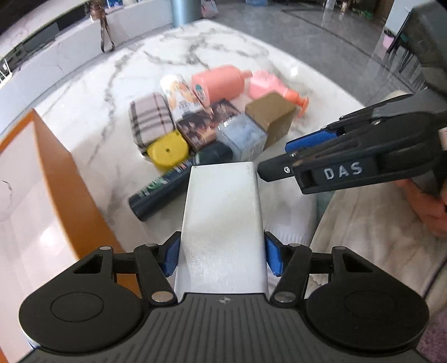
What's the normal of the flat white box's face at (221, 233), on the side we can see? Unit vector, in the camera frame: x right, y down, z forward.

(-0.12, -0.63, -0.77)

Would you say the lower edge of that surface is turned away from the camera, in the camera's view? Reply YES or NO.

NO

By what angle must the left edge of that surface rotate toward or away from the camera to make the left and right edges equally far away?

Turn it toward the camera by 8 degrees

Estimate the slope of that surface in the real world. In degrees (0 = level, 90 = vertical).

15 degrees

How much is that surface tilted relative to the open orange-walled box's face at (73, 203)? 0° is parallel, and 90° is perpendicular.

86 degrees

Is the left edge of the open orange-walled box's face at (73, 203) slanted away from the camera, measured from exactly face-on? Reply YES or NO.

NO

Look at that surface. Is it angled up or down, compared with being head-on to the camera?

Up

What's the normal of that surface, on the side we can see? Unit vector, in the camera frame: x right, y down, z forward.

(0.71, -0.63, 0.32)

